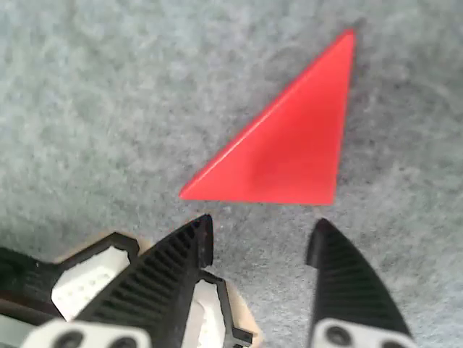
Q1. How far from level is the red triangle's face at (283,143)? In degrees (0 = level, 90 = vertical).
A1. 1°

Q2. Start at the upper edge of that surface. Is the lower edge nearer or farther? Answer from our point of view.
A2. Farther

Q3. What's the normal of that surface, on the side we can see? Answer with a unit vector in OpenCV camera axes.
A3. [-0.13, 0.58, -0.80]

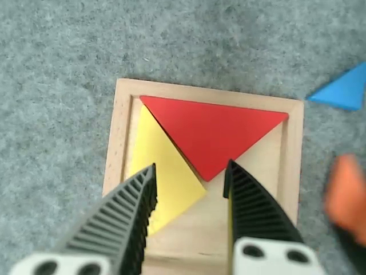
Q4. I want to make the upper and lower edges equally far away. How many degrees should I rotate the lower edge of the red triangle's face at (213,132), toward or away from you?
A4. Turn it 7° away from me

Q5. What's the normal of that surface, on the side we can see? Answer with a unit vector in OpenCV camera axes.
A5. [0.06, -0.10, -0.99]

